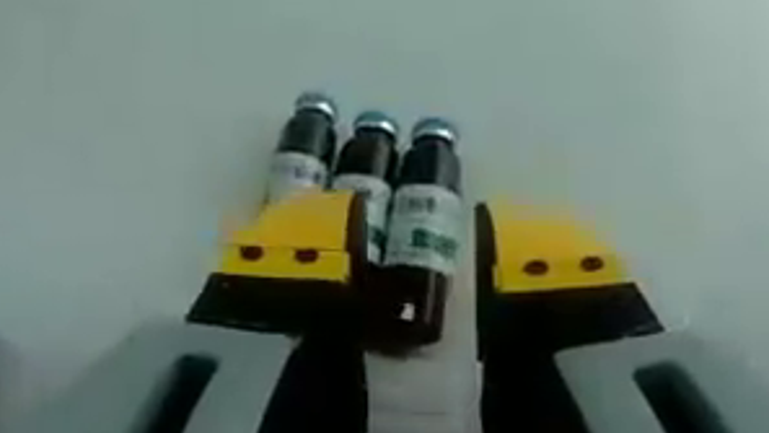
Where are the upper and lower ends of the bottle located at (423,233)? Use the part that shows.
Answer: (437,119) and (408,345)
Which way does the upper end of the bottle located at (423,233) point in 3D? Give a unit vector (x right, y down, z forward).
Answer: x=0.16, y=-0.90, z=0.41
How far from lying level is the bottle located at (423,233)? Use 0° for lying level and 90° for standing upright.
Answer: 1°
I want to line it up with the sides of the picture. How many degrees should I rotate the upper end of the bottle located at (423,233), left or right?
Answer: turn it 7° left
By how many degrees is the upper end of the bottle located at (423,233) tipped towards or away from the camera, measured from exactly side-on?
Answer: 24° away
